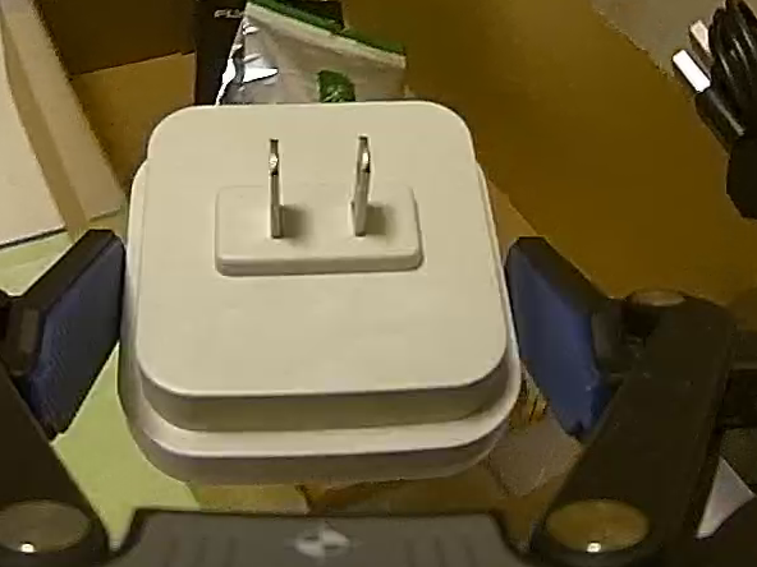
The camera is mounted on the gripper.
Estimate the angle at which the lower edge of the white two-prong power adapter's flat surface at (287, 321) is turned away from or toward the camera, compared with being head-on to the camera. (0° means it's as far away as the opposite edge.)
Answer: Toward by 30 degrees.
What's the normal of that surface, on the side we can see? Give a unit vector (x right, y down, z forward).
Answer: (0.07, -0.54, -0.84)
